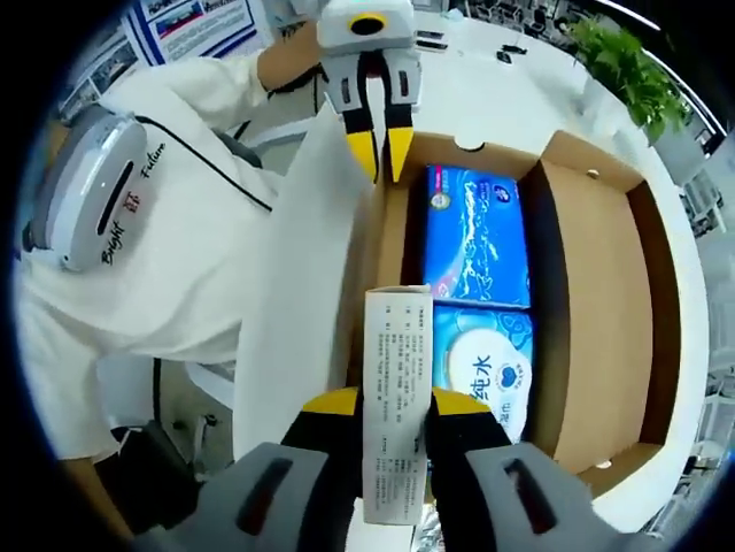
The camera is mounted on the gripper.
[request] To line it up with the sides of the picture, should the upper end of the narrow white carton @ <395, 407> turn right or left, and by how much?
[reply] turn it 1 degree left
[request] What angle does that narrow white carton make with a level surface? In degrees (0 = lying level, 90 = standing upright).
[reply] 3 degrees
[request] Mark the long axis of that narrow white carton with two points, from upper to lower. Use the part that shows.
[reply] <397, 286> and <391, 524>
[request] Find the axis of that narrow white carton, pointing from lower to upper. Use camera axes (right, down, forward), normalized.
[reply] [0.04, -0.97, 0.25]
